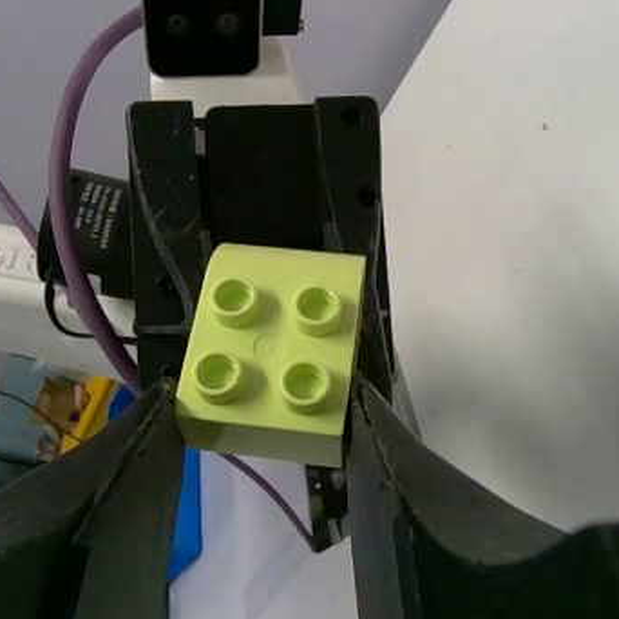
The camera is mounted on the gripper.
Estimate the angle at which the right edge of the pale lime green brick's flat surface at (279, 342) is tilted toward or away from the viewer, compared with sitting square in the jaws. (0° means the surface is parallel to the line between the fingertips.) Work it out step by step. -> Normal (right, down, forward): x=0.01, y=-0.46, z=-0.89
Line between the fingertips: x=1.00, y=0.01, z=0.02
Result: toward the viewer by 1 deg
